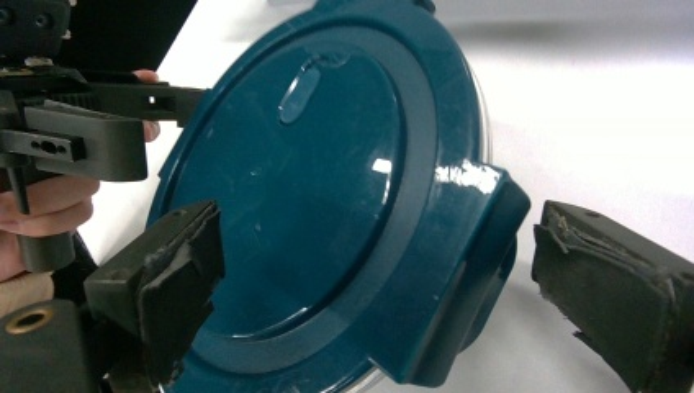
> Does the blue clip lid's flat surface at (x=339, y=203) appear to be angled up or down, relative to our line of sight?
Up.
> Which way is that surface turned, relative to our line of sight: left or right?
Left.
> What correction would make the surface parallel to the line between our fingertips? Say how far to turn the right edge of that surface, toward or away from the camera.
Turn it away from the camera by 36 degrees.
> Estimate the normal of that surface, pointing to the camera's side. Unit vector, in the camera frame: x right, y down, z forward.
x=-0.57, y=-0.32, z=-0.75
